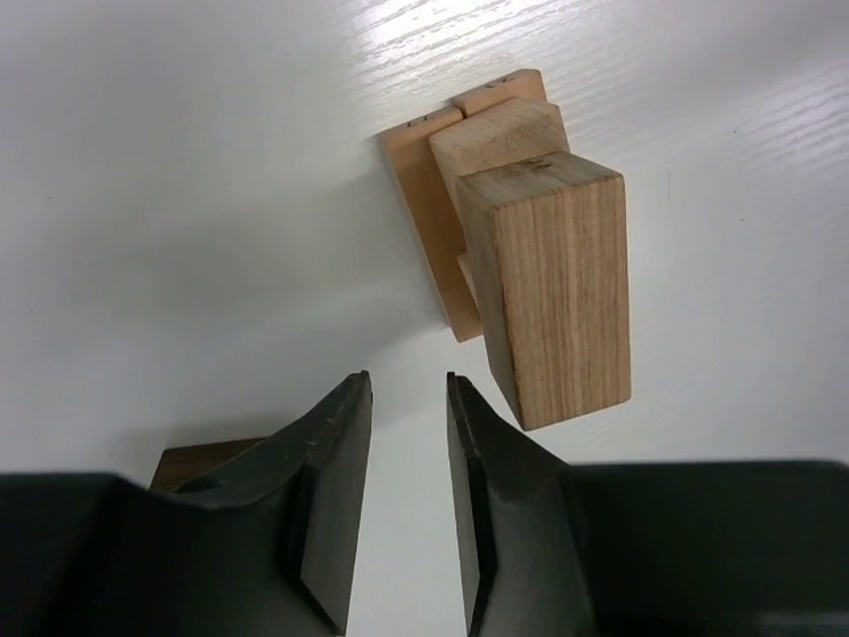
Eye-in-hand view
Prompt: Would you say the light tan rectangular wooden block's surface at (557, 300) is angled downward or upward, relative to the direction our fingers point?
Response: up

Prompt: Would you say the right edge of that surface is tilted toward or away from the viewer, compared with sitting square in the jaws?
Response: away

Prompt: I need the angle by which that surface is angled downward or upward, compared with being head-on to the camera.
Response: down by 27 degrees

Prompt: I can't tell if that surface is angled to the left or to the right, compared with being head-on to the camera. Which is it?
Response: right

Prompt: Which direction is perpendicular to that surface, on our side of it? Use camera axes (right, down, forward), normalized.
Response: [0.17, 0.45, -0.88]

